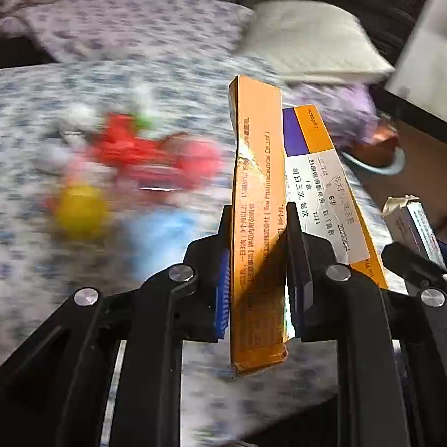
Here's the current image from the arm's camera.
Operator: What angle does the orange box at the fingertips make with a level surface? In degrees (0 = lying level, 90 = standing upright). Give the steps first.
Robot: Ends: upper (259, 76); lower (258, 372)
Axis, lower to upper (right, down, forward): x=0.05, y=-0.97, z=0.25
Up: x=0.18, y=-0.53, z=-0.83
Result: 18 degrees.
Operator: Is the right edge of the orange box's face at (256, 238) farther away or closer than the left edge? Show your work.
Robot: Normal (right, down, forward): x=0.25, y=-0.23, z=-0.94
Result: Farther away.
